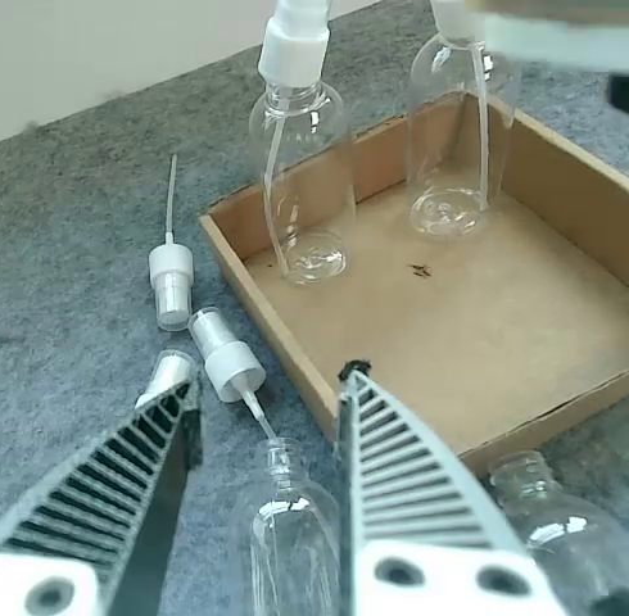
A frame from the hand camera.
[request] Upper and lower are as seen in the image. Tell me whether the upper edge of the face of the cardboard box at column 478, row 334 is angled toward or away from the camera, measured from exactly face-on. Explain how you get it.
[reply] Normal (right, down, forward): [-0.09, -0.59, -0.81]
Result: away from the camera
